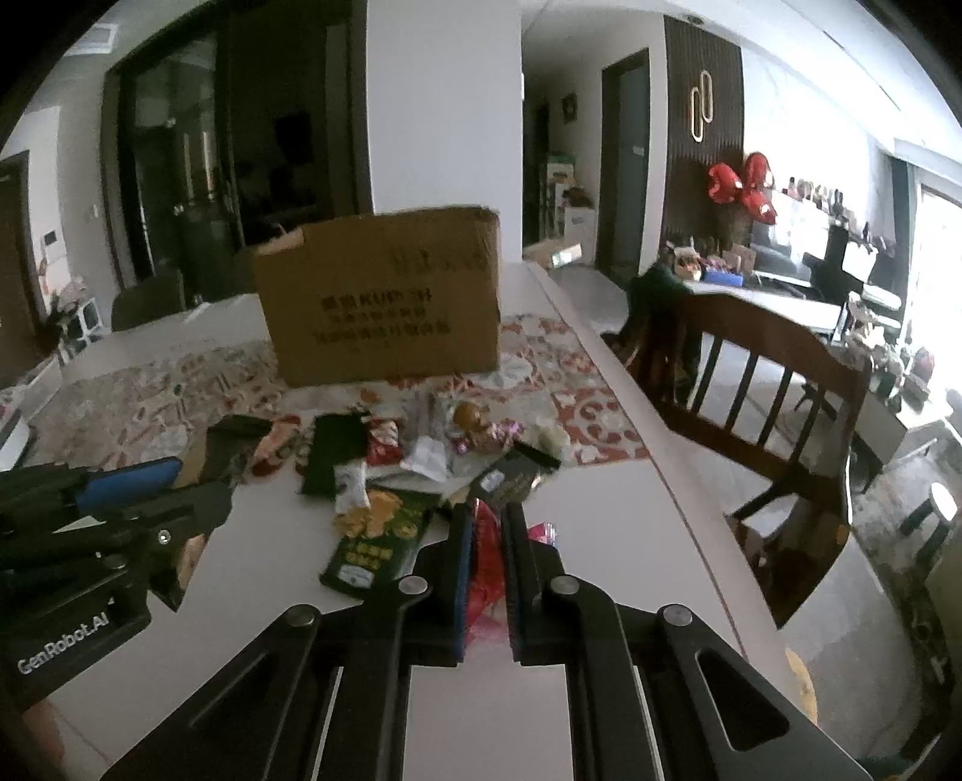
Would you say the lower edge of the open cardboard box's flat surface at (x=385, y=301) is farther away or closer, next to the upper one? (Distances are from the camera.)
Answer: farther away
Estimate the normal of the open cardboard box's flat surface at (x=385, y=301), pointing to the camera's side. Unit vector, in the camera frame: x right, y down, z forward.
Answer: [0.07, 0.59, -0.80]
